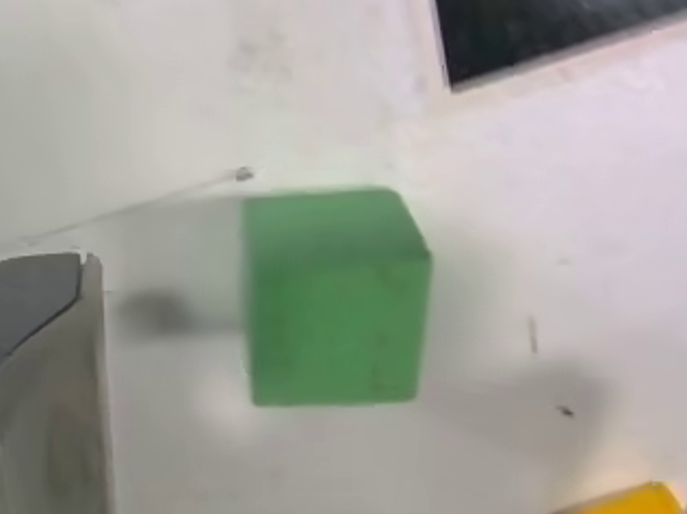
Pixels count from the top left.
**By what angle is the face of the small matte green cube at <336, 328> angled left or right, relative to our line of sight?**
8° right

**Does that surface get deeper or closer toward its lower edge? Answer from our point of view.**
deeper

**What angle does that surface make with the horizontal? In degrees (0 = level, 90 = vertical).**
2°

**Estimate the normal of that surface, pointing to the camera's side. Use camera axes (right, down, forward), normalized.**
(0.13, 0.46, -0.88)

